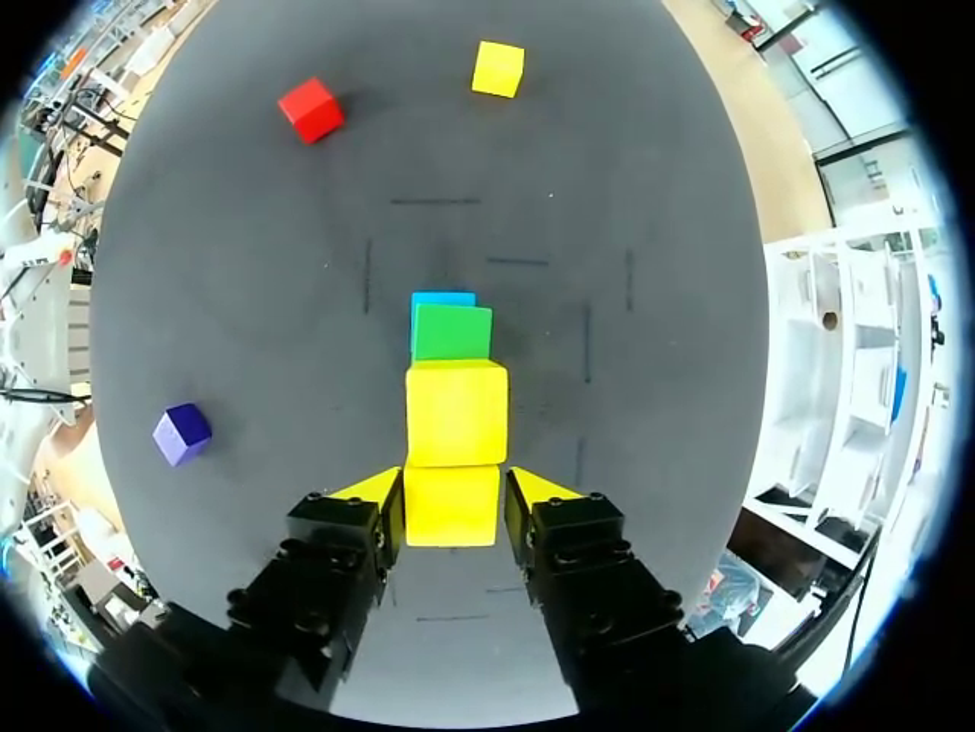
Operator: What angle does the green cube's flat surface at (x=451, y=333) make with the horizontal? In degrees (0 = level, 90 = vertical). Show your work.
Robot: Normal (right, down, forward): x=0.17, y=0.11, z=-0.98
Up: x=0.12, y=0.09, z=-0.99
Result: 3°.
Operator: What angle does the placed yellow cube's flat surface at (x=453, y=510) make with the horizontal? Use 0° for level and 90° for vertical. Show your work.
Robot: Normal (right, down, forward): x=0.12, y=0.08, z=-0.99
Up: x=0.12, y=0.09, z=-0.99
Result: 1°.
